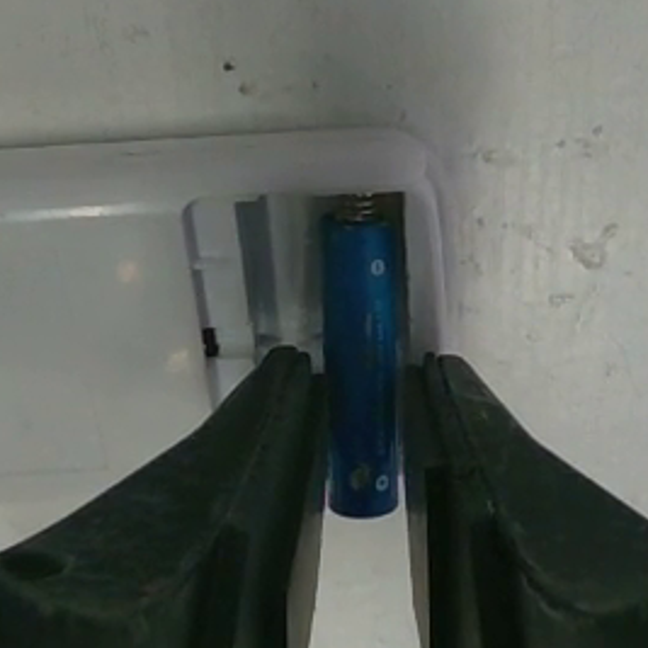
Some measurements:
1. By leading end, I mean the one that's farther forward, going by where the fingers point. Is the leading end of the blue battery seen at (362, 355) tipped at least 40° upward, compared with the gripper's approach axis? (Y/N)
Y
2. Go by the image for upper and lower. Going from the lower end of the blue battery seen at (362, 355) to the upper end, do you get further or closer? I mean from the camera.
Closer.
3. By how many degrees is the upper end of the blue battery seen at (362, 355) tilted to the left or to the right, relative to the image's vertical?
To the left by 1°.
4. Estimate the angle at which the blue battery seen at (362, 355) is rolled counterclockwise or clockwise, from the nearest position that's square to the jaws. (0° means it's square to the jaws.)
Counterclockwise by 1°.
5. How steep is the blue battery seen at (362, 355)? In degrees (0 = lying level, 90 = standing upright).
15°.
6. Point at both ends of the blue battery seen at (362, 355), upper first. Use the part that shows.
(359, 197) and (365, 518)
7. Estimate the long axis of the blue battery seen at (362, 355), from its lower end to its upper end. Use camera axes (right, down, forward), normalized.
x=-0.03, y=-0.94, z=-0.35
